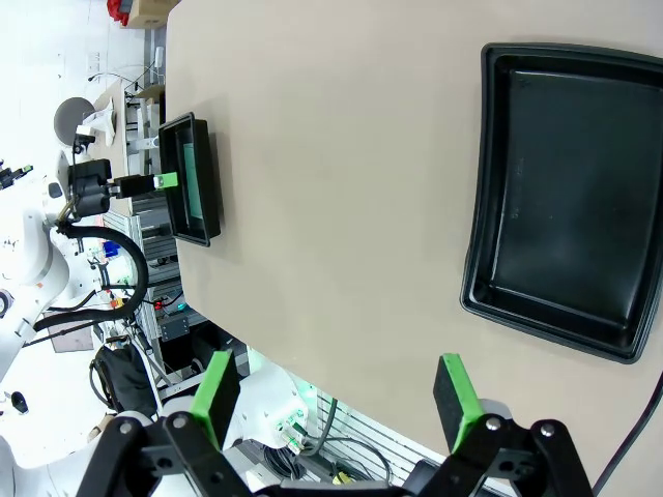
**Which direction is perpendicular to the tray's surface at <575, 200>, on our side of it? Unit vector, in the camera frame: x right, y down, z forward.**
(-0.69, 0.20, -0.70)

